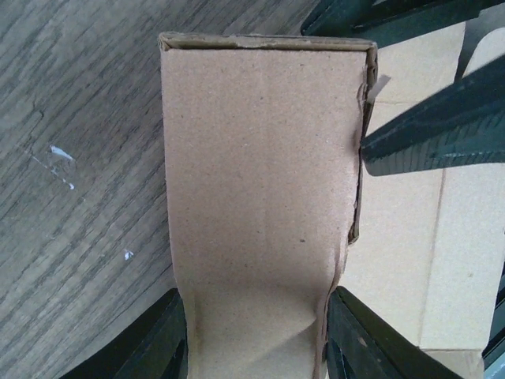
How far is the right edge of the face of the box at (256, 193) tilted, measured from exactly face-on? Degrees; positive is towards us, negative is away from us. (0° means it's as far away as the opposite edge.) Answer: -3
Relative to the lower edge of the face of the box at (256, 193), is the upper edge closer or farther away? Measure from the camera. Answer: closer
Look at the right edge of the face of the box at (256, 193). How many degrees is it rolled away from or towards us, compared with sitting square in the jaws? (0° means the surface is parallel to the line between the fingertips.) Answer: 3° away
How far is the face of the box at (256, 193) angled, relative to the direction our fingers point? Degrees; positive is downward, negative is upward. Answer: -12
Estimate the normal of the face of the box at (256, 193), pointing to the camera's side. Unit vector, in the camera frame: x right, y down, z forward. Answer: x=0.04, y=0.21, z=-0.98
